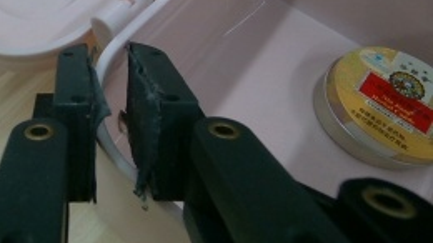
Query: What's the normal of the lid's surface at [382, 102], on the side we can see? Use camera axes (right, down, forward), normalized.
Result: [0.26, -0.29, -0.92]
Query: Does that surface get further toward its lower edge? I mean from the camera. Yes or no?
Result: No
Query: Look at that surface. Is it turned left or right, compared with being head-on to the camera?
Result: Right
